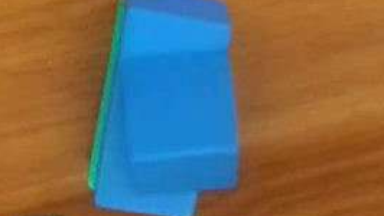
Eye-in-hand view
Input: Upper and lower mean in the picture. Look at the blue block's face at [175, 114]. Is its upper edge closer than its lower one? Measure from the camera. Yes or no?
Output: No
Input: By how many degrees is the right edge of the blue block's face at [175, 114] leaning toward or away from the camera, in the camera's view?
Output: 2° toward
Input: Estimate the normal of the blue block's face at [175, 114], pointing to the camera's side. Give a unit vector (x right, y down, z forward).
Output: [-0.02, -0.41, -0.91]
